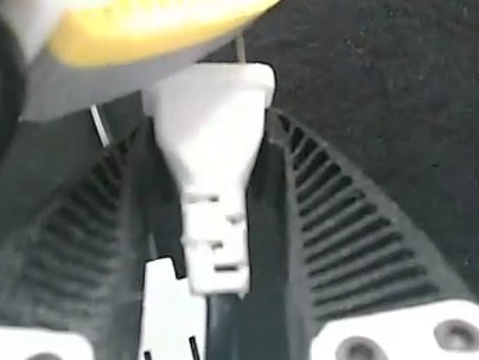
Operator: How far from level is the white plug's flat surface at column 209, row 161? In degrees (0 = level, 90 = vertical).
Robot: 4°.
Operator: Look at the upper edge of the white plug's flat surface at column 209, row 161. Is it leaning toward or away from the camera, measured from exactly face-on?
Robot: Away.
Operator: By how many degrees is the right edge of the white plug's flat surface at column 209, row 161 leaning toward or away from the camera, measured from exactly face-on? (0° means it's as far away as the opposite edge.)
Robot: 0°.
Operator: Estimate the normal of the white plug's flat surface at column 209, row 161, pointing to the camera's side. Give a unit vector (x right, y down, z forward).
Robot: [0.05, -0.20, -0.98]
